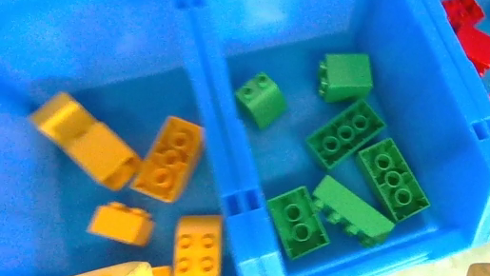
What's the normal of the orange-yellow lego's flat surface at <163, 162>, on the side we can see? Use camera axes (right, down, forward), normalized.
(0.03, -0.22, -0.97)
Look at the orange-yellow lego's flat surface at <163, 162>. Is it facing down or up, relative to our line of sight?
up
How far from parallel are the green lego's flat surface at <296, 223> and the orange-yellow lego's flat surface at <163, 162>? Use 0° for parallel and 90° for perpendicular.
8°
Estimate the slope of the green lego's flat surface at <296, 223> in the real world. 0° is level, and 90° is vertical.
1°
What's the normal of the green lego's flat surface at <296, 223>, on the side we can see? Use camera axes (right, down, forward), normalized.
(-0.06, -0.33, -0.94)
